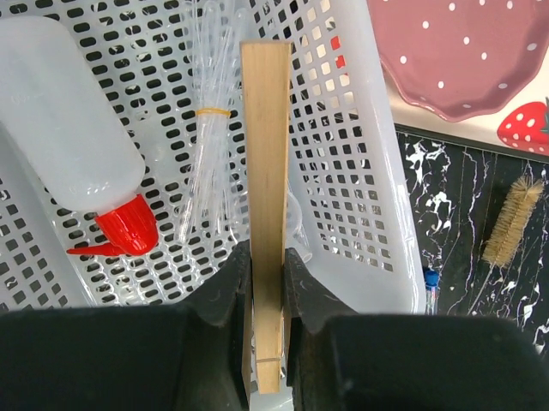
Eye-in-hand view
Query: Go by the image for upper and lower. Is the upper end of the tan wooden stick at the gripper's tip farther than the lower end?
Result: No
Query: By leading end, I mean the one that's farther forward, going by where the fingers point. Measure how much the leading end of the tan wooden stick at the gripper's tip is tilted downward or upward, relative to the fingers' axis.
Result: 71° up
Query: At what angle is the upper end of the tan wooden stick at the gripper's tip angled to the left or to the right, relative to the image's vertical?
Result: 0°
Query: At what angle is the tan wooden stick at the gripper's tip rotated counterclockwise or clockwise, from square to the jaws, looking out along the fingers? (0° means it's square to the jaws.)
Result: 0°
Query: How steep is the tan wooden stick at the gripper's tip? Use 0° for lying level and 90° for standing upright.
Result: 19°
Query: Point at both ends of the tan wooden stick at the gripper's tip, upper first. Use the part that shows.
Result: (x=268, y=41) and (x=268, y=393)
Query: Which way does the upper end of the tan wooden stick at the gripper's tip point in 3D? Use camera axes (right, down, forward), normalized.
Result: x=0.01, y=-0.87, z=-0.50
